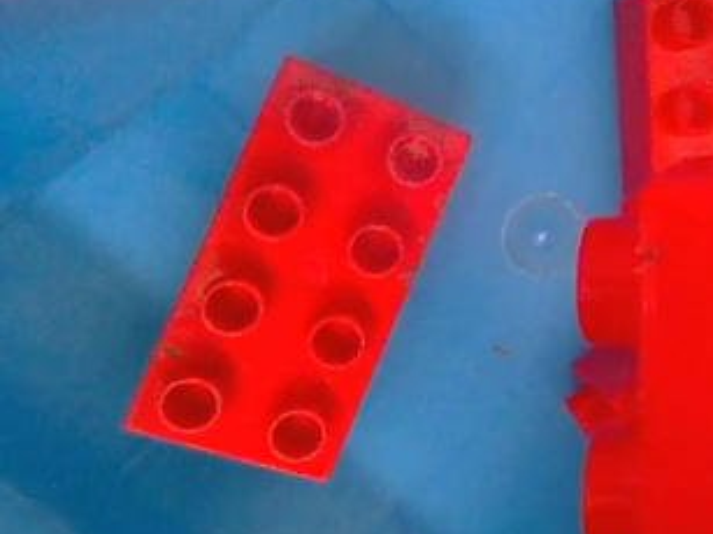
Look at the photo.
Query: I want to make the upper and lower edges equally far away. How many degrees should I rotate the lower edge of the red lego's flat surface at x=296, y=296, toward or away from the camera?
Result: Turn it toward the camera by 7°
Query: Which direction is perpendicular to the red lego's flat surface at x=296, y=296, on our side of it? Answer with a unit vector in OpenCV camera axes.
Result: (0.02, 0.10, -0.99)
